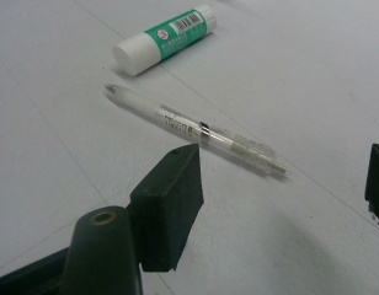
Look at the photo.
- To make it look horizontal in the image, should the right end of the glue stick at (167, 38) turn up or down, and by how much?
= Turn it 28 degrees down
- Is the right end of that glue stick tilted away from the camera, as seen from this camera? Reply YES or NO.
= YES
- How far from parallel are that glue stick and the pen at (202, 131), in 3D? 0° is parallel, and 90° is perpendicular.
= 81 degrees
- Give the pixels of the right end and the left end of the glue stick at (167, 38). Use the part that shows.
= (213, 13) and (119, 64)
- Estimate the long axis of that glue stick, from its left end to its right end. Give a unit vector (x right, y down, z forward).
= x=0.69, y=-0.62, z=0.37
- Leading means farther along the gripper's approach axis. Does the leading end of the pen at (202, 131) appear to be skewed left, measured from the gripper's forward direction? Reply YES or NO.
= YES
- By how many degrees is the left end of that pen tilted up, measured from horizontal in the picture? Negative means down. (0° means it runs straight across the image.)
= 23
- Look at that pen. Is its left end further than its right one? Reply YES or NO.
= YES
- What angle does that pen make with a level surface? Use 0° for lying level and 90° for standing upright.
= 0 degrees
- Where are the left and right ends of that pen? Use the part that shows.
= (103, 90) and (289, 168)
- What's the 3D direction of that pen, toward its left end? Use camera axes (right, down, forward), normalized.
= x=-0.80, y=-0.37, z=0.47
